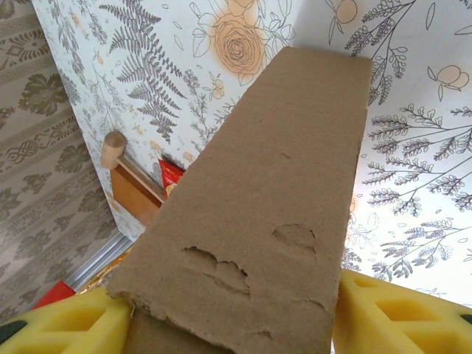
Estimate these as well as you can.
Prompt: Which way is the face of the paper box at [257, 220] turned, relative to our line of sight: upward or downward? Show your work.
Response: Normal (right, down, forward): x=0.01, y=-0.67, z=-0.74
Result: upward

